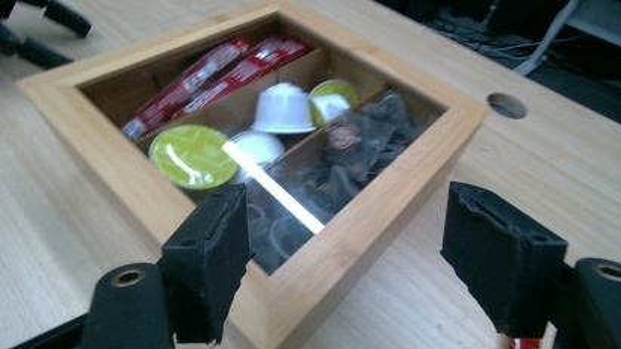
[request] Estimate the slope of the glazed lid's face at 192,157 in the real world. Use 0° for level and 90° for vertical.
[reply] 13 degrees
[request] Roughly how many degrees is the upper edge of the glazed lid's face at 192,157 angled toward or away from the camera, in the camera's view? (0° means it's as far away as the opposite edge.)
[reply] 41 degrees away from the camera
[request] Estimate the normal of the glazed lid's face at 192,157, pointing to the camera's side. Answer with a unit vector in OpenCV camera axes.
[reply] x=0.32, y=-0.61, z=-0.72
